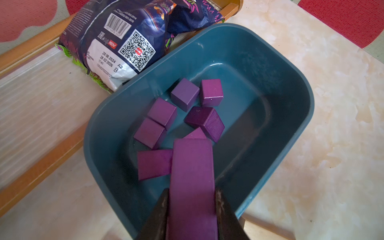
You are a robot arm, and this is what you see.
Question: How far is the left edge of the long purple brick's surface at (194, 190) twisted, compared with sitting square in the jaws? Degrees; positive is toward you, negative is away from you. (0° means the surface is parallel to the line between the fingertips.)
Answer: -1

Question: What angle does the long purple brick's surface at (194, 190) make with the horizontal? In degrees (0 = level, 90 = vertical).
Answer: 10°

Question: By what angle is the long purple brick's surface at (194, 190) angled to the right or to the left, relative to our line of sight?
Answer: to the right by 1°

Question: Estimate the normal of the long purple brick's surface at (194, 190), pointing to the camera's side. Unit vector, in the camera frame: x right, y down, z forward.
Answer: (-0.01, -0.44, -0.90)

